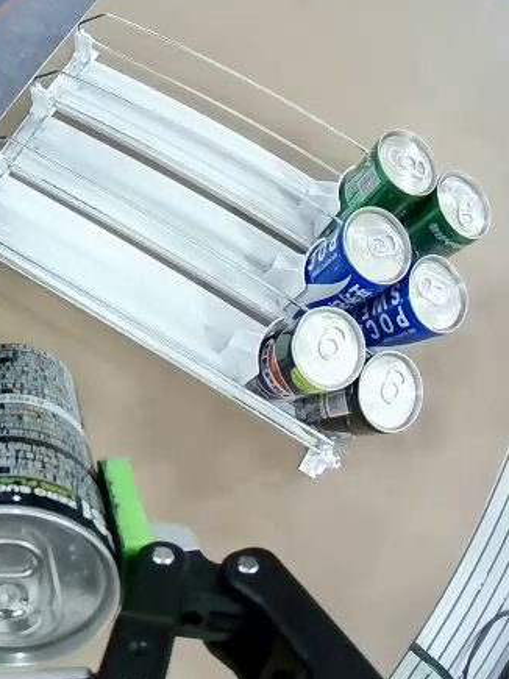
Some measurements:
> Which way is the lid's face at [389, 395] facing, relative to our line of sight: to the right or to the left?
to the right
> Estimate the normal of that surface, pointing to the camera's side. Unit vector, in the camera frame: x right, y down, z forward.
x=0.35, y=-0.17, z=-0.92
